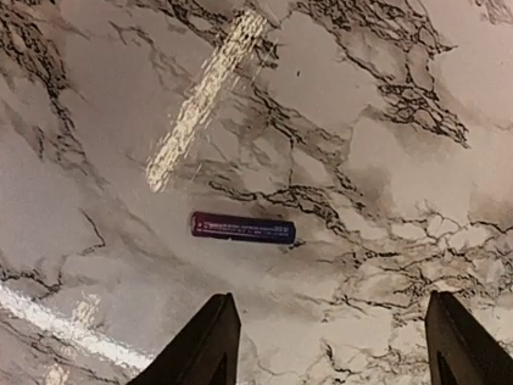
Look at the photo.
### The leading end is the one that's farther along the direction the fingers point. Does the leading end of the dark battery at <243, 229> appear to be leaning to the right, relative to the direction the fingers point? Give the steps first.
Ends: right <296, 234>; left <190, 223>
Axis, left to right (right, down, forward): [0.96, 0.12, 0.27]
Fingers: [0.15, -0.60, 0.79]
Result: yes

